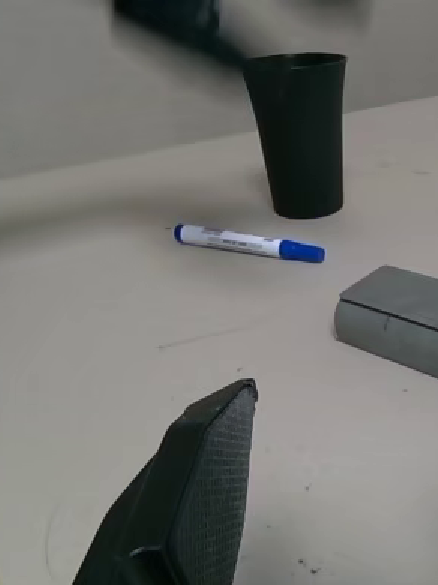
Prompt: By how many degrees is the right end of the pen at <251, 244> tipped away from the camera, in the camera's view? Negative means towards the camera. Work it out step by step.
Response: Ends: right <325, 255>; left <173, 232>
Axis, left to right (right, down, forward): (0.81, 0.15, -0.56)
Result: -32

